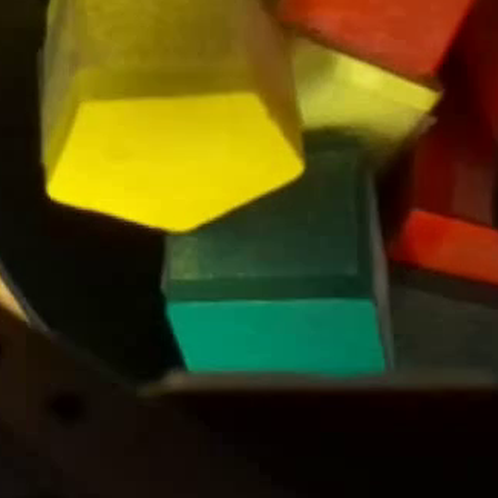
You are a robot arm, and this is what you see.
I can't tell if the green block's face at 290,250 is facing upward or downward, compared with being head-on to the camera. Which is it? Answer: up
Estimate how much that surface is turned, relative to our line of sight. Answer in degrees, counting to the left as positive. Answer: 8
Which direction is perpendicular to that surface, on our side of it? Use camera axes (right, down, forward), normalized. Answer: (-0.14, -0.57, -0.81)
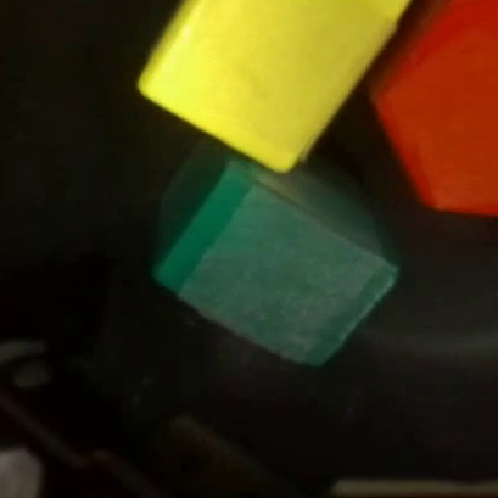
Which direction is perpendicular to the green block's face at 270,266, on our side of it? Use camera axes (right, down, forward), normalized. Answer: (0.00, 0.46, -0.89)
